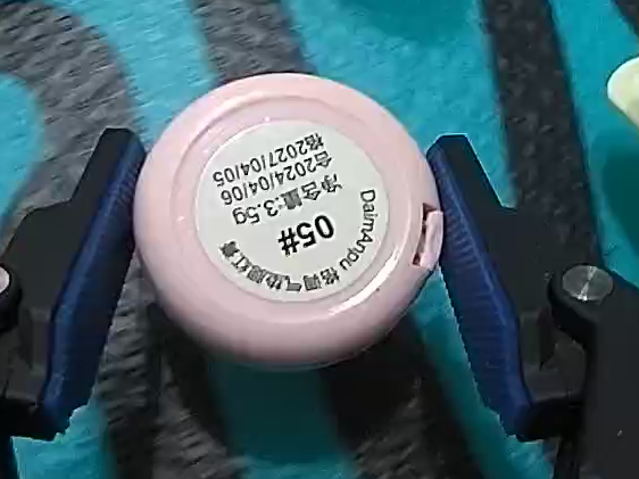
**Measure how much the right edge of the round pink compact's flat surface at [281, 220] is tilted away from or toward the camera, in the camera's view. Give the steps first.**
Normal (right, down, forward): [0.12, -0.24, -0.96]
Result: Away by 5°.

